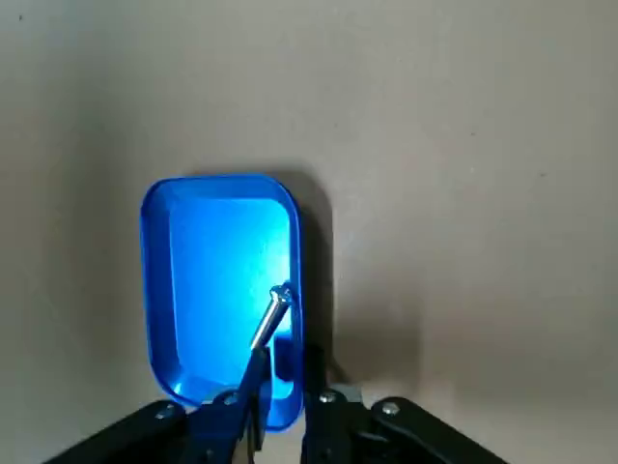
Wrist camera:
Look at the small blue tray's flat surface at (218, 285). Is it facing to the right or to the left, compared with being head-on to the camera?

to the left

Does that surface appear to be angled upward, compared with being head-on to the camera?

no

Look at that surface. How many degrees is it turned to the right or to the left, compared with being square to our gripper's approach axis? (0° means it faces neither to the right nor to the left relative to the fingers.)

to the left by 24°

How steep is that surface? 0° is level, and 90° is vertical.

4°

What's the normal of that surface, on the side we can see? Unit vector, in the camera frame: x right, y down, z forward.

x=-0.41, y=0.10, z=-0.91

